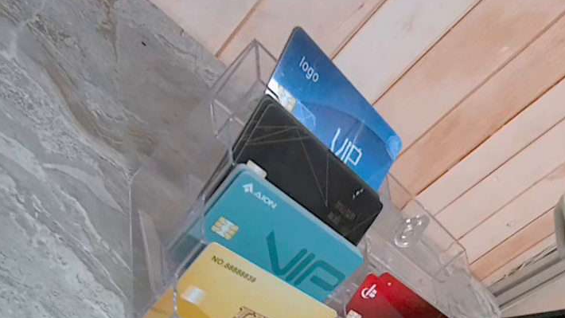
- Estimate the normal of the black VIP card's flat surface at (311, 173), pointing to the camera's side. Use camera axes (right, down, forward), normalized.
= x=0.42, y=-0.06, z=-0.91
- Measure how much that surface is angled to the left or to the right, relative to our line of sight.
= 28° right
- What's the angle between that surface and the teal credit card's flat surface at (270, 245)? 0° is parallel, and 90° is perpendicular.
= 30°
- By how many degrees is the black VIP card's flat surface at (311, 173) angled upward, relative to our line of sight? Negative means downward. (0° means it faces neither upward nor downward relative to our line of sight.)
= 3
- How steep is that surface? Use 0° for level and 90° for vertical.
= 44°
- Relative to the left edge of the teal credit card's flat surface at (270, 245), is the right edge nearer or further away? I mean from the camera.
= further away
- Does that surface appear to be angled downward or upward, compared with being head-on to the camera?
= down
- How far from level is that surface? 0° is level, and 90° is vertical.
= 73°
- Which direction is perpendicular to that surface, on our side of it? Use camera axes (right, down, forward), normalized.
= x=0.21, y=0.41, z=-0.89
